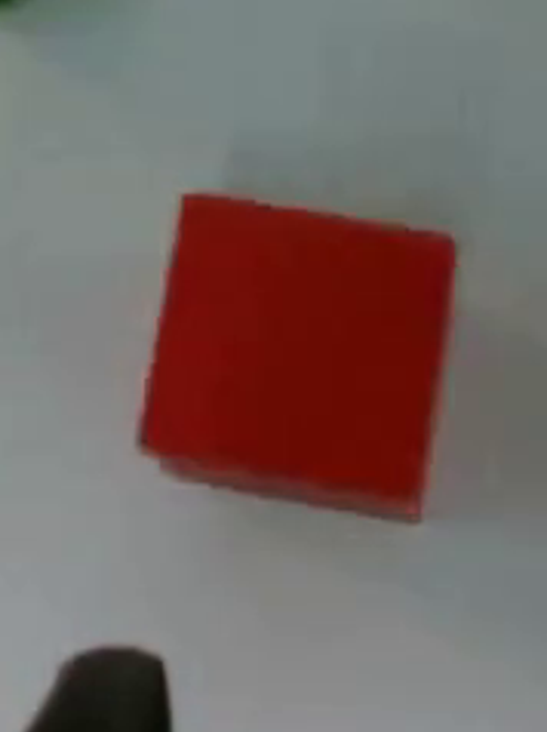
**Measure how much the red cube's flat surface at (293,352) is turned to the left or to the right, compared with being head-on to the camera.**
To the left by 3°

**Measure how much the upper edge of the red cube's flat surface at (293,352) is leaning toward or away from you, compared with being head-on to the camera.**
Away from me by 12°

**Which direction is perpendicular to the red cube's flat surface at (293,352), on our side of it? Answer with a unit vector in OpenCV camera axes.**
[-0.06, -0.21, -0.98]

